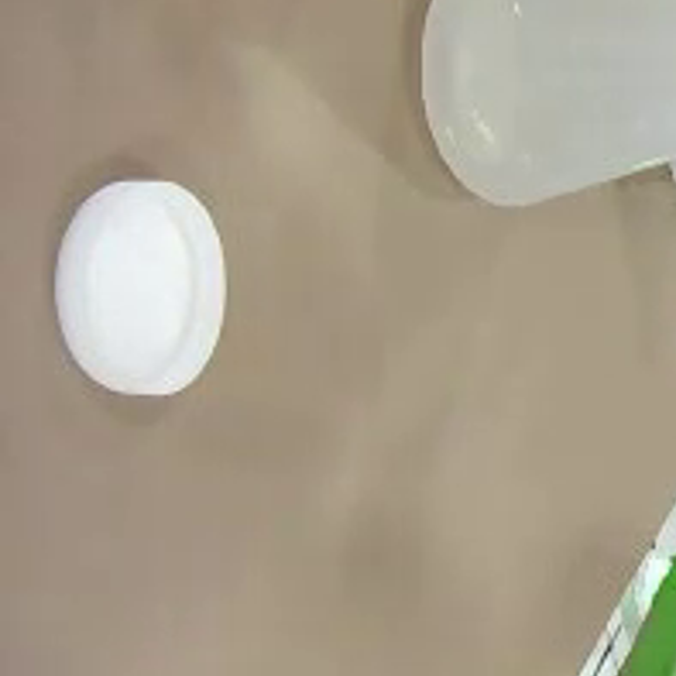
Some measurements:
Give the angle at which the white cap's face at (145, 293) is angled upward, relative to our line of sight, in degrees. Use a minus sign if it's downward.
-2
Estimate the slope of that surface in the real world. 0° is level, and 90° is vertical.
1 degree
